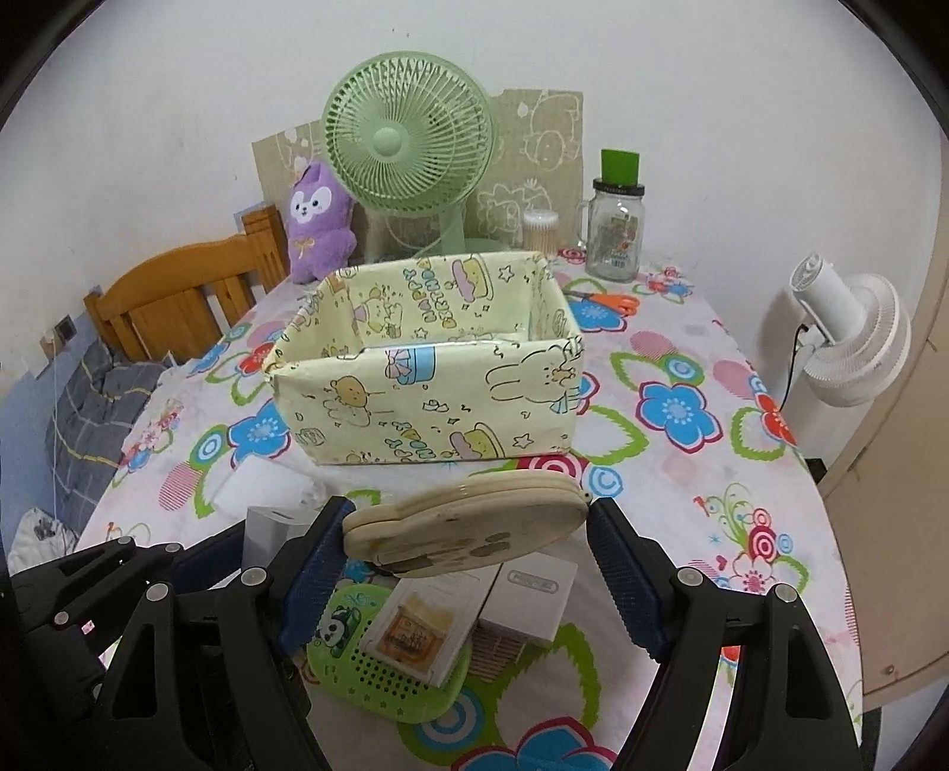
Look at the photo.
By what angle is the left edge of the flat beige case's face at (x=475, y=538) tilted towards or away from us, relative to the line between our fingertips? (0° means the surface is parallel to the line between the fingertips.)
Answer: 11° towards us
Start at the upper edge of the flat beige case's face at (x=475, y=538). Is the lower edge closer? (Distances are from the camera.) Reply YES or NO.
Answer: NO
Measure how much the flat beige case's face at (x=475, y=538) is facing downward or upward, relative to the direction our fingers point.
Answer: 29° downward
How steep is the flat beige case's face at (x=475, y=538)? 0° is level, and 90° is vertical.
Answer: 89°
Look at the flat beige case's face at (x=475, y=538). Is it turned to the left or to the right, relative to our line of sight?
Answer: to the right
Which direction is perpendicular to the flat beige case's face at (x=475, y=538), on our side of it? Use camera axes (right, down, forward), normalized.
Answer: (0.19, 0.64, -0.75)
